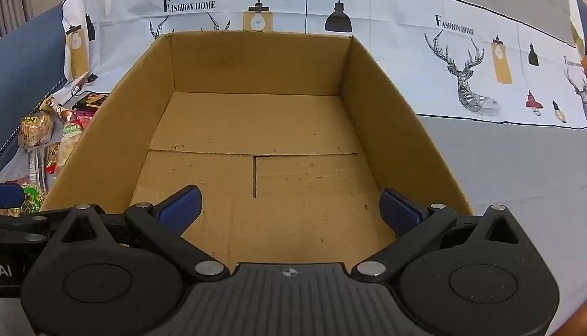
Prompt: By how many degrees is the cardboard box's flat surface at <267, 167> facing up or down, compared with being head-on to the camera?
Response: 42 degrees up

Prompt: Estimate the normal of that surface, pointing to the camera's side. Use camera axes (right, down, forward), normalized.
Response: x=0.07, y=-0.67, z=-0.74

